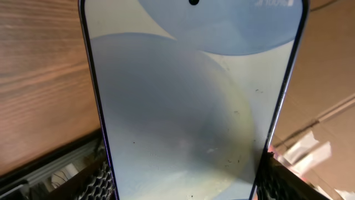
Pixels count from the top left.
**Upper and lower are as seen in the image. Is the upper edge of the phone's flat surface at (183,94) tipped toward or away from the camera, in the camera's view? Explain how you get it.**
Normal (right, down, forward): [-0.01, 0.41, -0.91]
Result: Toward

